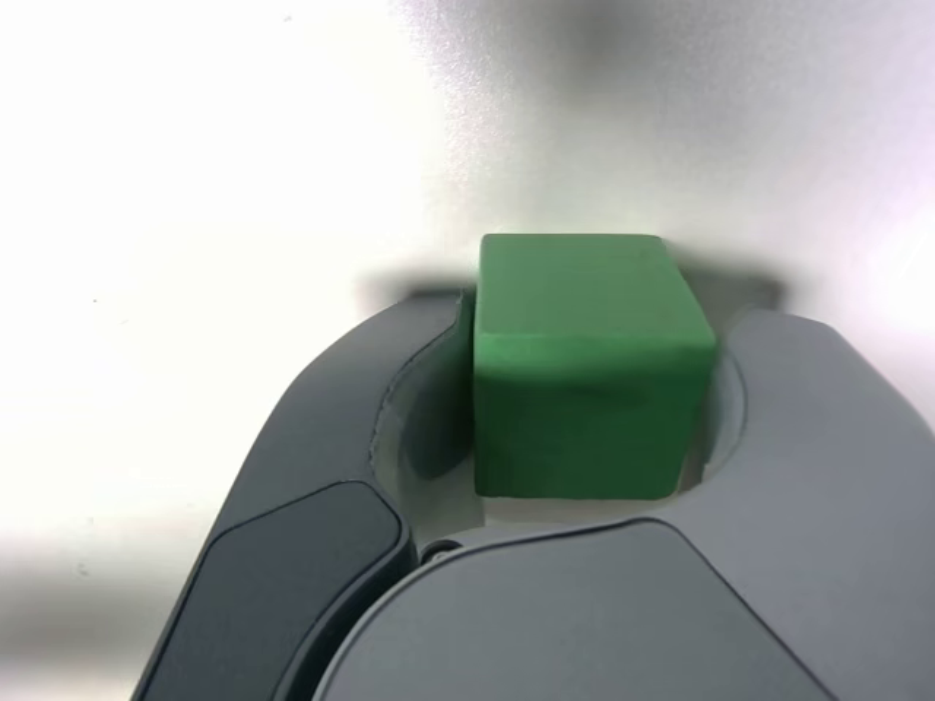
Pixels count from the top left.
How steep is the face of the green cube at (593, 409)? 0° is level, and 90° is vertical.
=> 3 deg
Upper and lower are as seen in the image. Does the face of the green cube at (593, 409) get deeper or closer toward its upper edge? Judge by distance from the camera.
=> Closer
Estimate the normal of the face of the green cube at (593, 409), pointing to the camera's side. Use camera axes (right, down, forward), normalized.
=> [-0.07, 0.53, -0.85]
